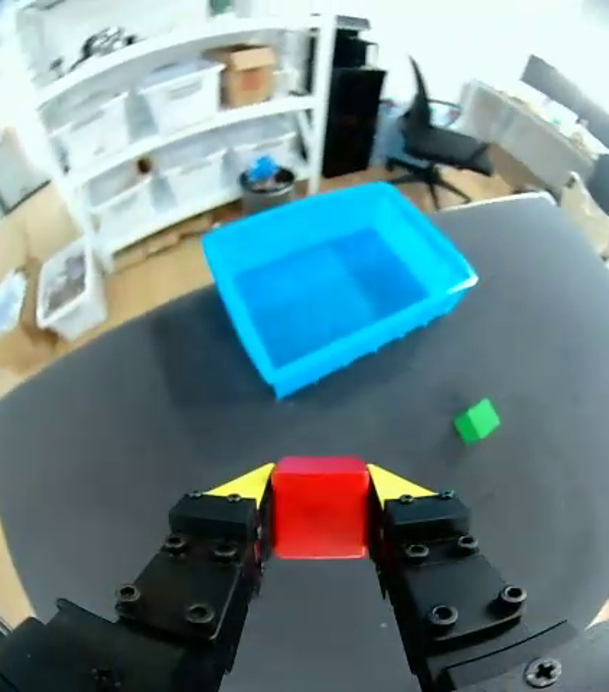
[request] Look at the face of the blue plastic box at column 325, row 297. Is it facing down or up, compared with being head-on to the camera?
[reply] up
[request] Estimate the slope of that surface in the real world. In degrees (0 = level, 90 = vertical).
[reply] 2 deg
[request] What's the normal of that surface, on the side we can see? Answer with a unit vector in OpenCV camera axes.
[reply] x=0.04, y=-0.41, z=-0.91
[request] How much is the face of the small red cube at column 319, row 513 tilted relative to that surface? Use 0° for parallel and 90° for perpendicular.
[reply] 12 deg
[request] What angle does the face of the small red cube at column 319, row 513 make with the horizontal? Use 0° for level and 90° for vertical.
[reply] 14 deg
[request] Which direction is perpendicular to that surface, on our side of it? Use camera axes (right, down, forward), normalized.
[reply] x=-0.02, y=-0.22, z=-0.98
